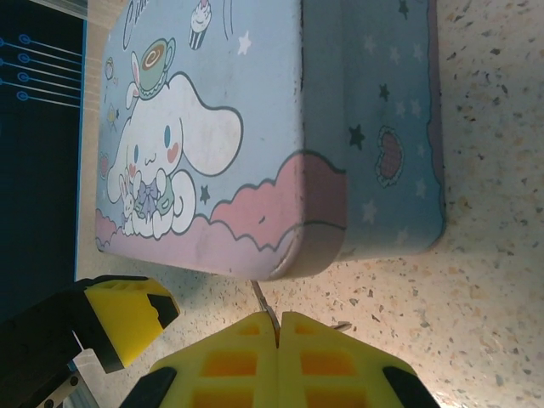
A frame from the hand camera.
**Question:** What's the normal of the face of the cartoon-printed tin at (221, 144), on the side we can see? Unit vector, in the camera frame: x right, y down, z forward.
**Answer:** x=-0.76, y=-0.03, z=-0.65

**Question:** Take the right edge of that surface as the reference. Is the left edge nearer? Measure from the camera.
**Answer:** no

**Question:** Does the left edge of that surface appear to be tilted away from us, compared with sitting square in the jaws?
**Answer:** yes

